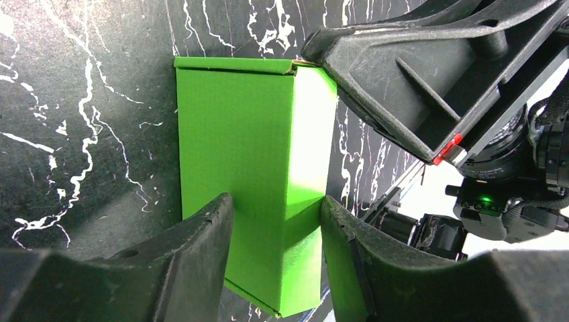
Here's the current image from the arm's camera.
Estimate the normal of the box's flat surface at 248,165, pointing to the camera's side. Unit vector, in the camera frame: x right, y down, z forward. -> (-0.62, 0.19, -0.76)
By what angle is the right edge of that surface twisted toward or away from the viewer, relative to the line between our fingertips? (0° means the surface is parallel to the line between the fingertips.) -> Toward by 39°.
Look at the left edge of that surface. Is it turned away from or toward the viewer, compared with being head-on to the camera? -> Away.
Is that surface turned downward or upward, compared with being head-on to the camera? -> Down.
